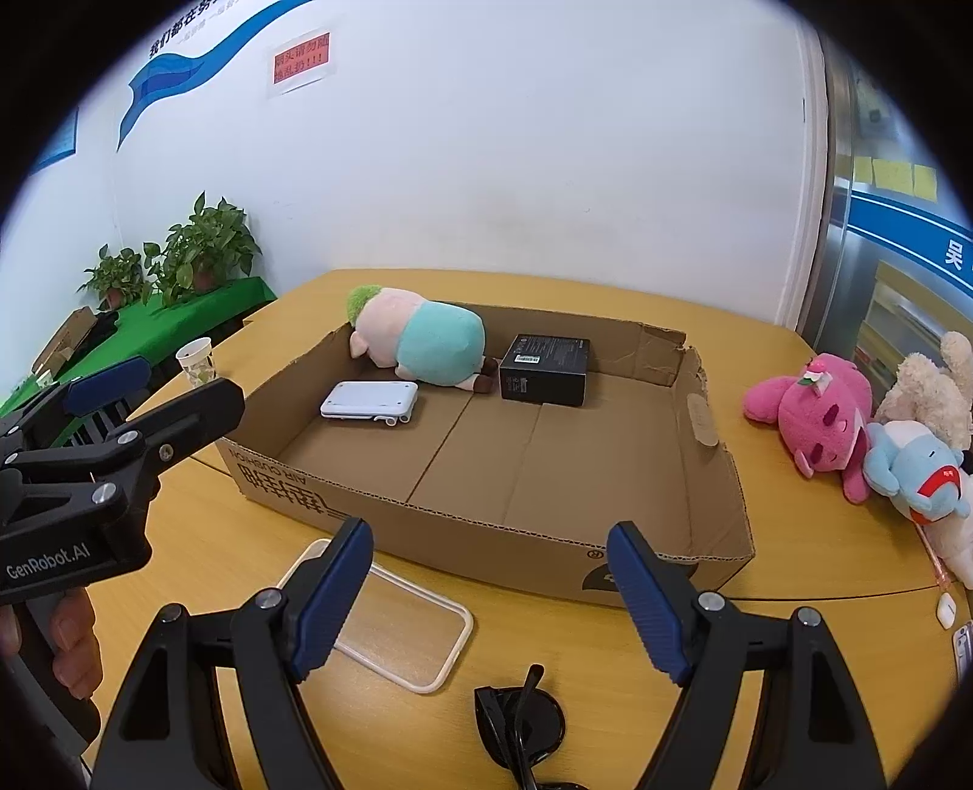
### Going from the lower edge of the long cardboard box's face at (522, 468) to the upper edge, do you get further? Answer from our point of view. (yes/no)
Yes

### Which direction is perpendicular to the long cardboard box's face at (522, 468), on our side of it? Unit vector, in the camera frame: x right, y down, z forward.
(0.00, -0.82, -0.57)

